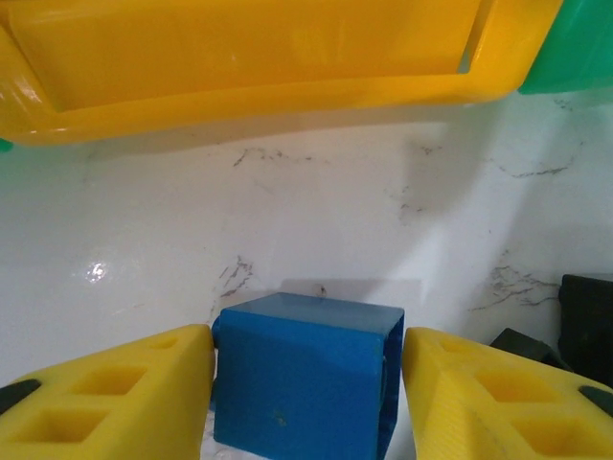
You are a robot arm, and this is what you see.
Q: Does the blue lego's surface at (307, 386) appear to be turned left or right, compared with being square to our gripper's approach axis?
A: left
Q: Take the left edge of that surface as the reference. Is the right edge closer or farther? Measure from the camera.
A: closer
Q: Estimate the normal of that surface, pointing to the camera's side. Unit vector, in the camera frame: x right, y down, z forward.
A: [-0.22, -0.02, -0.97]
